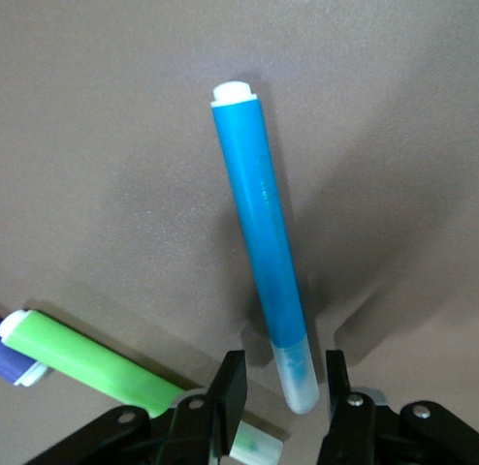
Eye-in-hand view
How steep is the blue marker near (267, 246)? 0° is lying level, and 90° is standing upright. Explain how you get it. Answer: Ends: upper (231, 81); lower (305, 413)
Axis, lower to upper (right, down, forward): (-0.22, -0.92, -0.32)
Up: (-0.17, 0.35, -0.92)
Result: 1°
